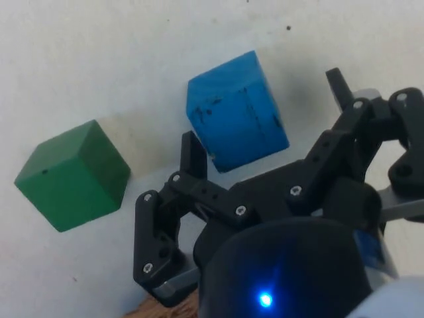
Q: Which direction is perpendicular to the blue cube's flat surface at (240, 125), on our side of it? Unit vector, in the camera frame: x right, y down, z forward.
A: x=0.01, y=0.52, z=-0.86
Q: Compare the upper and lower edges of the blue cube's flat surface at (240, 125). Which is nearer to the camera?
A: the upper edge
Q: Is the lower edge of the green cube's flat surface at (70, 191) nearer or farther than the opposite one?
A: farther
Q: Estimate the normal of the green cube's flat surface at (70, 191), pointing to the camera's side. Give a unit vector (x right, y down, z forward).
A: x=0.02, y=0.53, z=-0.85
